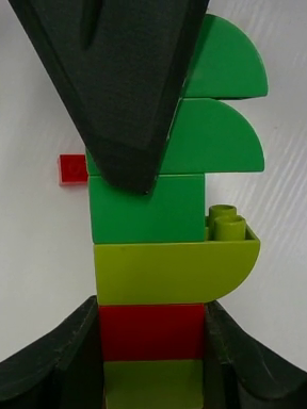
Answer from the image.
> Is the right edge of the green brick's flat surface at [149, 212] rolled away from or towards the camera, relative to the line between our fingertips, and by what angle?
0°
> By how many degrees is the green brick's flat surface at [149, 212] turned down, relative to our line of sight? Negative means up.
13
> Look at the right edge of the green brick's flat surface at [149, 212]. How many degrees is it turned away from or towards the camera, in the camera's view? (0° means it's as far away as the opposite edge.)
3° towards the camera
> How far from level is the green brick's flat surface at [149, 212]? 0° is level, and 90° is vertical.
16°
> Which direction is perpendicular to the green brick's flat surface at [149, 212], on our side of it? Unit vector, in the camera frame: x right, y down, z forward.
x=-0.04, y=0.21, z=-0.98
